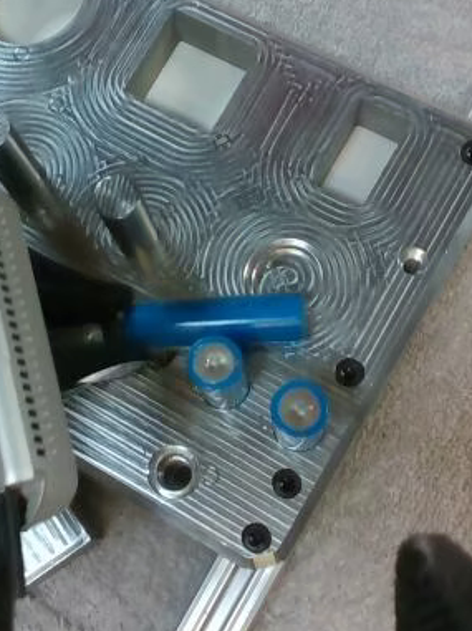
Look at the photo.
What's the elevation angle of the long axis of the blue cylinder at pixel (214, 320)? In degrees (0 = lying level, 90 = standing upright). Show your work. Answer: Ends: left (124, 326); right (306, 315)
Axis, right to left (right, down, forward): x=-1.00, y=0.06, z=0.03
Up: x=-0.06, y=-0.23, z=-0.97
Result: 1 deg
